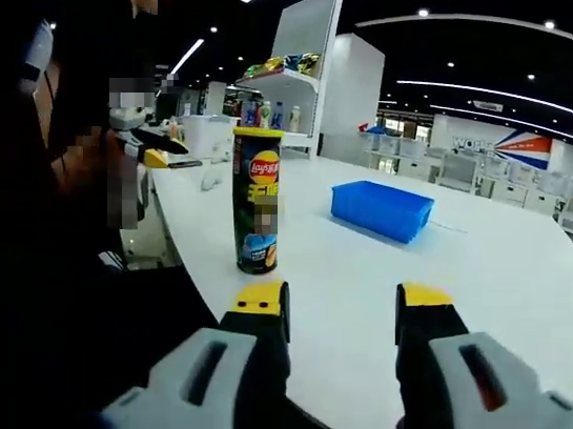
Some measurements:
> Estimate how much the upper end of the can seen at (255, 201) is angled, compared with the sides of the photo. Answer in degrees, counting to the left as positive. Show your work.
Ends: upper (259, 127); lower (259, 273)
Result: 0
